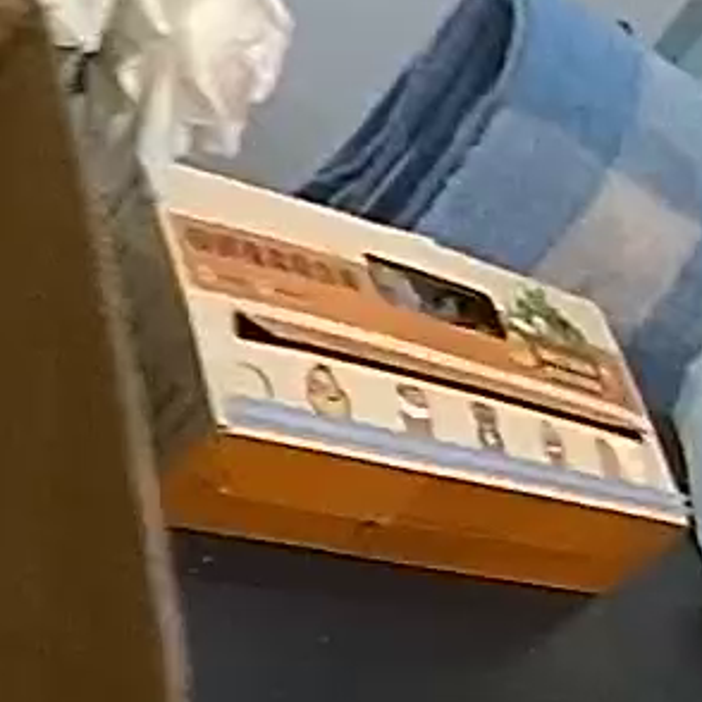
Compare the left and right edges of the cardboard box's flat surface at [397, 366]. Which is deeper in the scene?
the right edge
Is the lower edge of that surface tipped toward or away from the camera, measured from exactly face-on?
toward the camera
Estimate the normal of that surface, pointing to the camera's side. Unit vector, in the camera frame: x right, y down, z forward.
[0.62, -0.58, -0.52]
